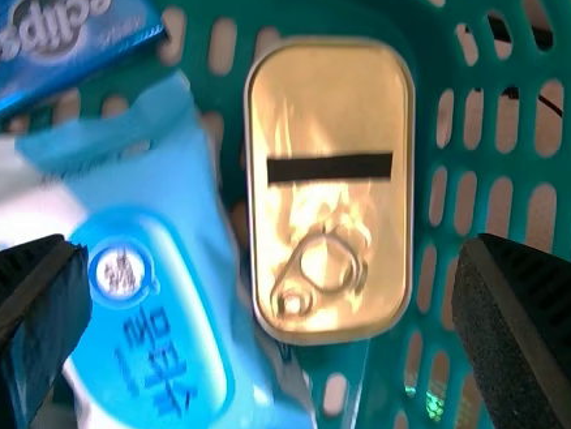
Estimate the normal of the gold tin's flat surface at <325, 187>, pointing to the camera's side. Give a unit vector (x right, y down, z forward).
(0.13, 0.18, -0.98)
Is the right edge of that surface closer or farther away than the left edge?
farther away
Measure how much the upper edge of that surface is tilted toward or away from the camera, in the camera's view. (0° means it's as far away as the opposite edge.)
toward the camera by 7 degrees
